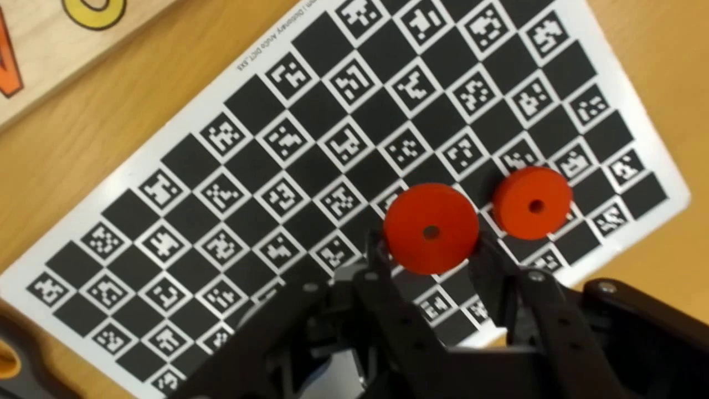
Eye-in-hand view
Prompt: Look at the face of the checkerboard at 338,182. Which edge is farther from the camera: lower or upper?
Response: Lower.

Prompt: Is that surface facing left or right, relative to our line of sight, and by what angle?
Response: Right by 2°.

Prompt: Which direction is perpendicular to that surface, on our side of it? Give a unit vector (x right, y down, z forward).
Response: [0.07, 0.31, -0.95]

